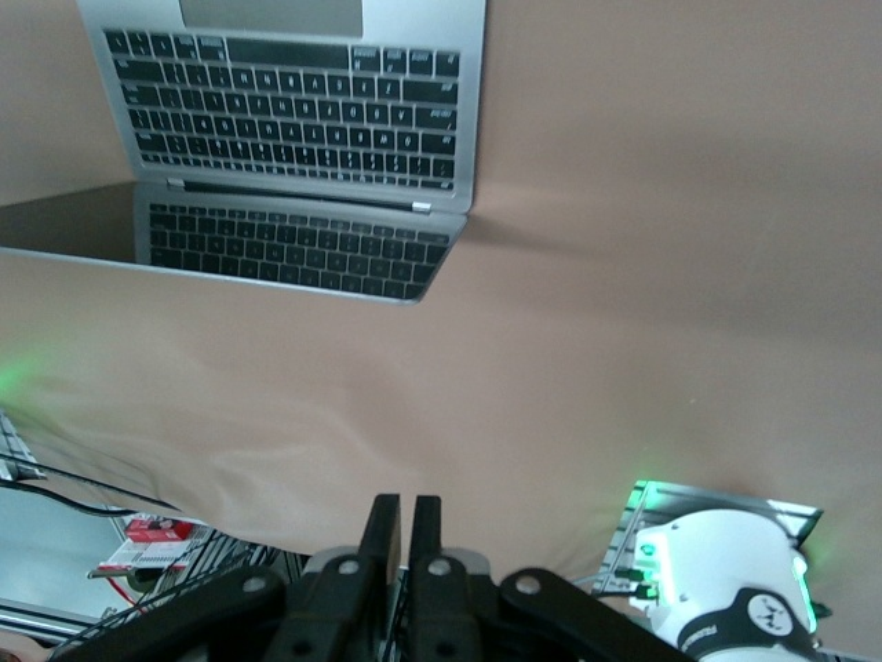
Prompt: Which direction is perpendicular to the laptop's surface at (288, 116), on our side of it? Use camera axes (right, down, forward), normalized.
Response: (-0.18, 0.57, -0.80)

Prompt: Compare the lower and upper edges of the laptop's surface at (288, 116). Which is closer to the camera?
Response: upper

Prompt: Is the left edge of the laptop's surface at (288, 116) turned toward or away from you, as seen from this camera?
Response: away

